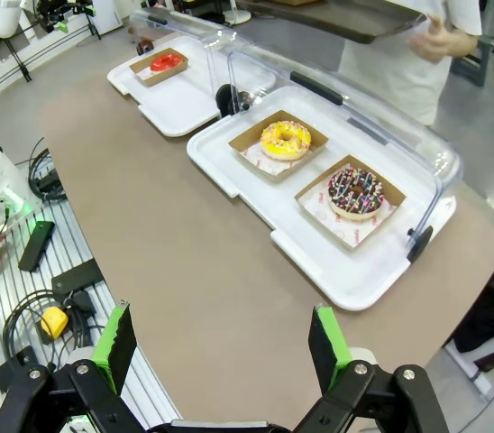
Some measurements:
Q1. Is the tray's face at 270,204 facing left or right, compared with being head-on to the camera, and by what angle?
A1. left by 3°

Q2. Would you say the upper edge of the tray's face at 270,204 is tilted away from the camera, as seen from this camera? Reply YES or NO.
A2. YES

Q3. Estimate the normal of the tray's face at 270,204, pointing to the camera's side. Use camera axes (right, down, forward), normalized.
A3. [-0.10, -0.56, -0.82]

